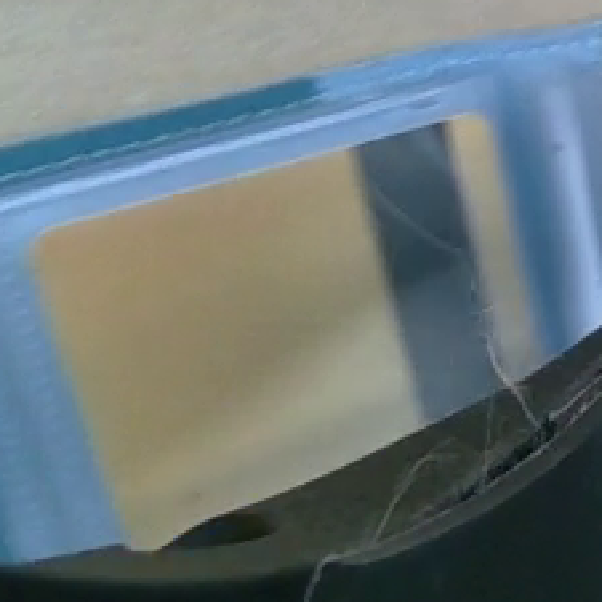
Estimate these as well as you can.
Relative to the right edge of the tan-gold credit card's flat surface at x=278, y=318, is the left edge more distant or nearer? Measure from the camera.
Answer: nearer
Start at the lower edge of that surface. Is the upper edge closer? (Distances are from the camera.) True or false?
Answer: true
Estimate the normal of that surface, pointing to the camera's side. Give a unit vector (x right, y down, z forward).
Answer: [0.30, 0.26, -0.92]
